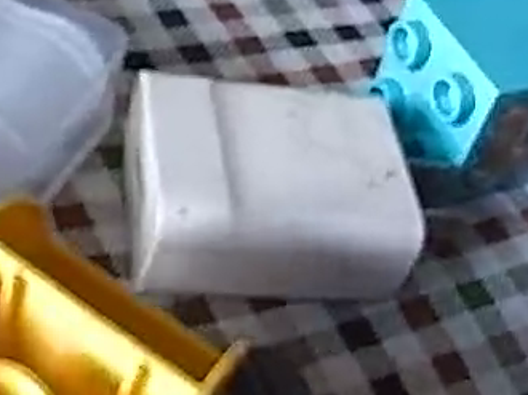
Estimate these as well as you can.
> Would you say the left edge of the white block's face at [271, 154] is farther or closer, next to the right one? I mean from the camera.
closer
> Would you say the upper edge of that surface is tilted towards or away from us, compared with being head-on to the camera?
away
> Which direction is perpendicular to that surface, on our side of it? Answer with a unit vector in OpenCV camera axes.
[0.29, -0.63, -0.72]
